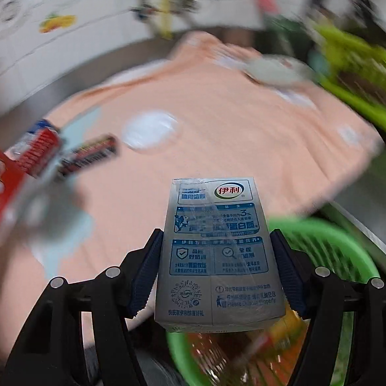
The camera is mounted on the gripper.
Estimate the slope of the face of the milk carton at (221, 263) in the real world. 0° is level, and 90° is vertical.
13°
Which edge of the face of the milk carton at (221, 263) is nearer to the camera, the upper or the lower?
Lower
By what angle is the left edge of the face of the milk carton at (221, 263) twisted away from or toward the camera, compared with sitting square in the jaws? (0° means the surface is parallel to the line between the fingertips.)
Toward by 2°
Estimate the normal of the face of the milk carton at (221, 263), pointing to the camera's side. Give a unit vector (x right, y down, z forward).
[-0.04, -0.74, -0.67]
